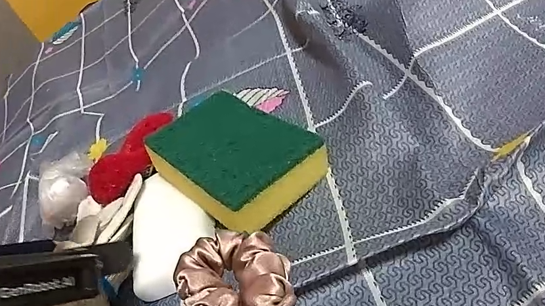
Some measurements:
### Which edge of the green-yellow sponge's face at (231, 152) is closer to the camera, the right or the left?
Right.

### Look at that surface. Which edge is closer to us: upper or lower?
Lower.

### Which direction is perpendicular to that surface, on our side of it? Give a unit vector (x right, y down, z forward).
x=-0.20, y=-0.74, z=-0.65

